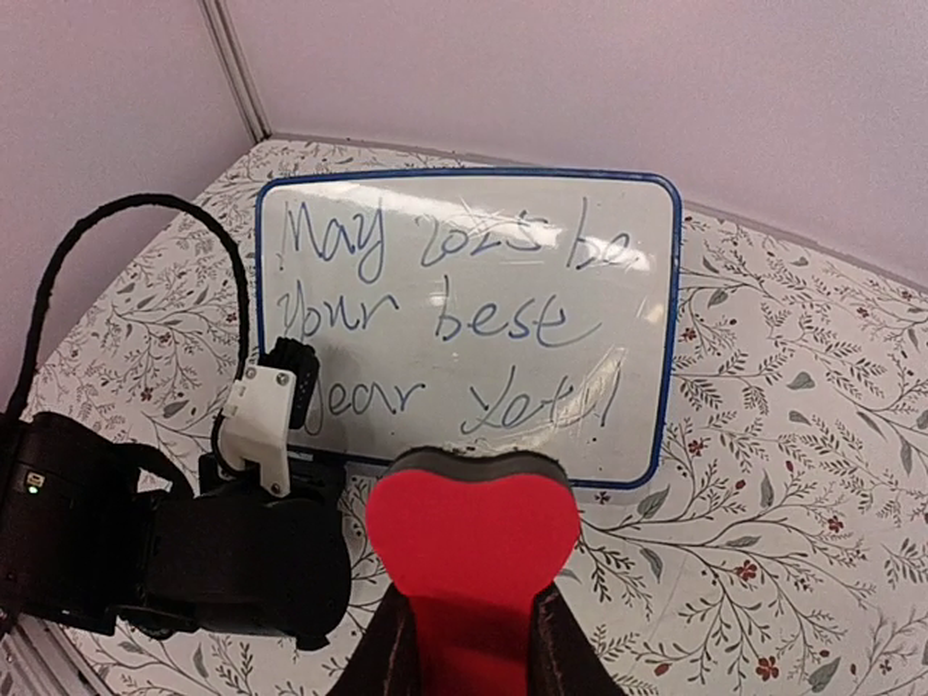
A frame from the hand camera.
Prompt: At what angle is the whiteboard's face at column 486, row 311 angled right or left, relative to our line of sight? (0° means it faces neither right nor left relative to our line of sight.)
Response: left by 9°

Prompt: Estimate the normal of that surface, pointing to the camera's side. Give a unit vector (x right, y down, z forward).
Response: x=-0.20, y=0.20, z=-0.96

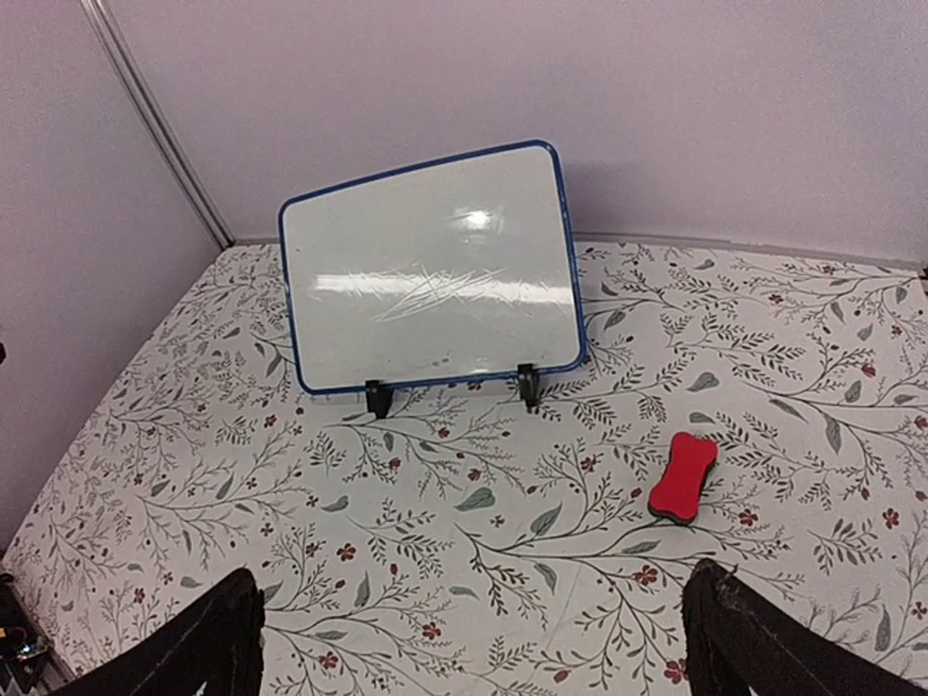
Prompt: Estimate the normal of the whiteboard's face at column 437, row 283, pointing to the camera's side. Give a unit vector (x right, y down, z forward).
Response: x=-0.27, y=0.11, z=-0.96

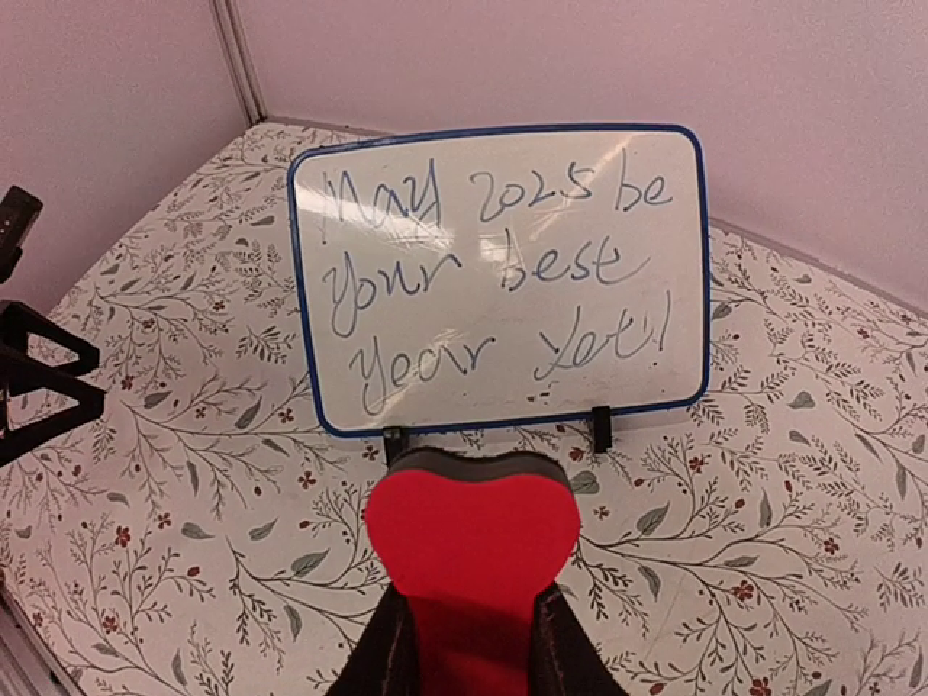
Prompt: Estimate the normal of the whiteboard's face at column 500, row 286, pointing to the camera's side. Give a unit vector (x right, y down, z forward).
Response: x=0.00, y=0.21, z=-0.98

